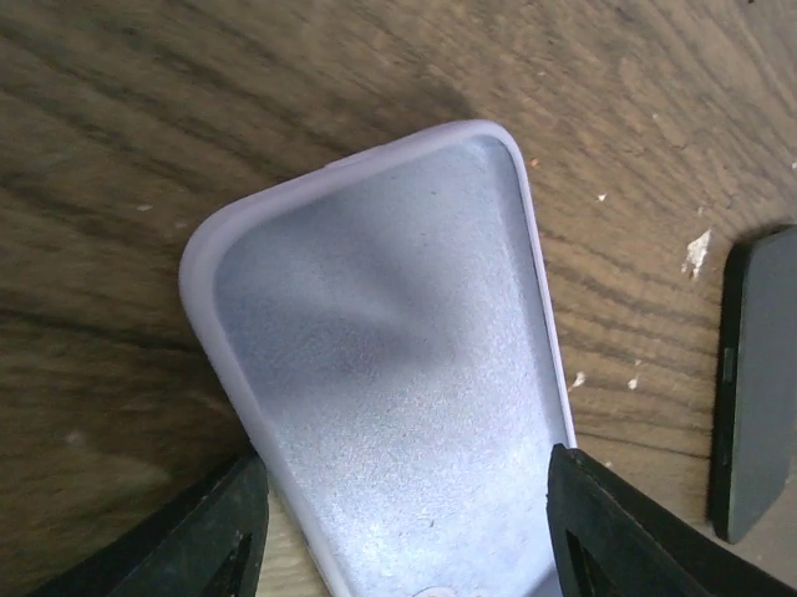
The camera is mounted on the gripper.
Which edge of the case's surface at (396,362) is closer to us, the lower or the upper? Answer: the upper edge
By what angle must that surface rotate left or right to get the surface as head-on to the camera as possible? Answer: turn it 34 deg left
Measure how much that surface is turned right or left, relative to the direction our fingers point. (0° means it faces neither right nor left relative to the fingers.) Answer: 34 deg right
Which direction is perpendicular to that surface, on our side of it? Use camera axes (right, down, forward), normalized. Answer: (0.54, 0.17, -0.82)
